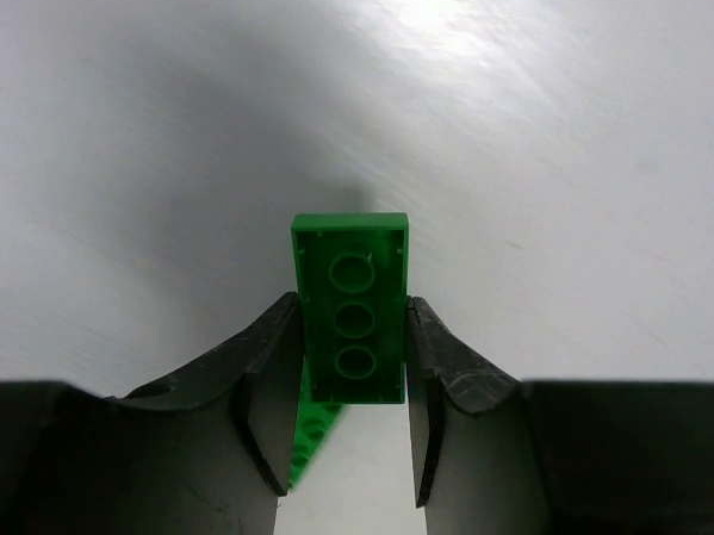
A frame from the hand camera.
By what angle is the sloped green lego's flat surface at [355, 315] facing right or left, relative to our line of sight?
1 degree right
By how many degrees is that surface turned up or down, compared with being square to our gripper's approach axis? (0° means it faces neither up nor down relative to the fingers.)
25 degrees up
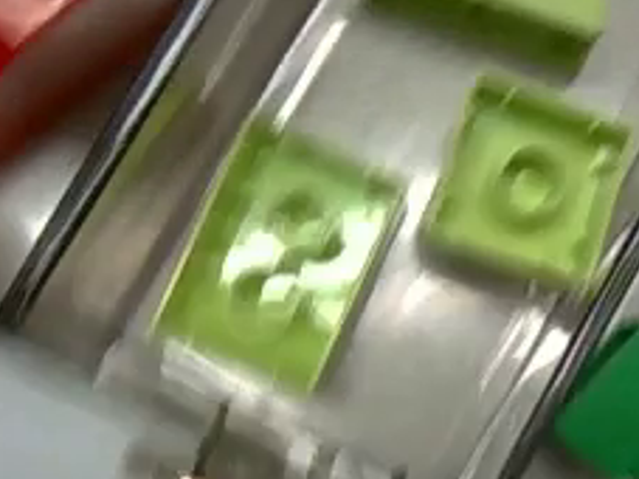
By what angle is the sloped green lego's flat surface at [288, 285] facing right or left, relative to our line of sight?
5 degrees left
